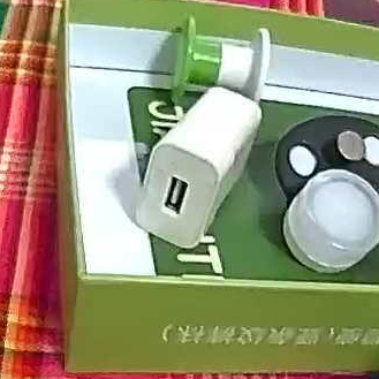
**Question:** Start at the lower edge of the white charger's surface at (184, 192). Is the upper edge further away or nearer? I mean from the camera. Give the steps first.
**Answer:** Normal (right, down, forward): x=-0.35, y=0.53, z=-0.77
Result: nearer

